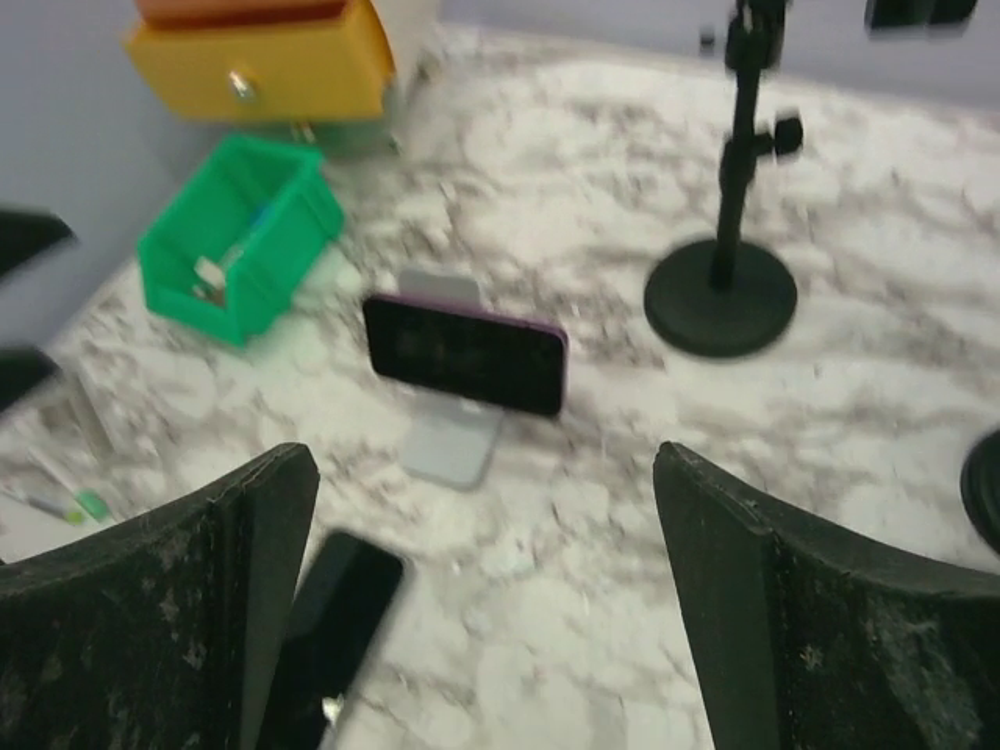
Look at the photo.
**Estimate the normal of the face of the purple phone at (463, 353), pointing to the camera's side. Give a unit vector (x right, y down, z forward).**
x=-0.40, y=0.54, z=-0.74

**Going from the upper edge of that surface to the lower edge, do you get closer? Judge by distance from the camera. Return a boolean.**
false

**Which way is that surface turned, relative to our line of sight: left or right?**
left

